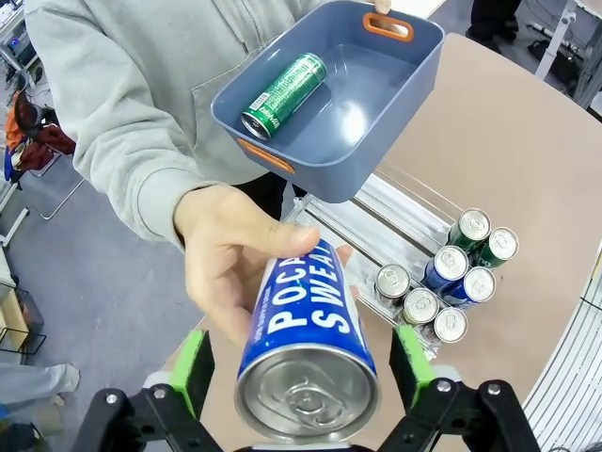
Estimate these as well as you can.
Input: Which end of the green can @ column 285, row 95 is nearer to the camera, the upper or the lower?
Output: the lower end
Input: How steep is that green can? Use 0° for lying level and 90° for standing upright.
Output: 2 degrees
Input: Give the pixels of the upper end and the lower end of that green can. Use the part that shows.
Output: column 320, row 59 and column 251, row 132
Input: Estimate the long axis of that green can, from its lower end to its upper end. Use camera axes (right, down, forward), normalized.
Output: x=0.60, y=-0.78, z=0.14
